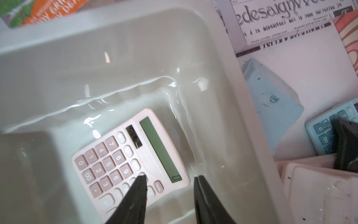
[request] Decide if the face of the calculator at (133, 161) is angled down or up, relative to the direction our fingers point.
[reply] up
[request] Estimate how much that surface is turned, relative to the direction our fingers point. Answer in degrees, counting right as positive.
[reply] -2
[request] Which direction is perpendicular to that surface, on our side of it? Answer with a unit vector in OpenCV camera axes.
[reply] (0.01, 0.01, -1.00)
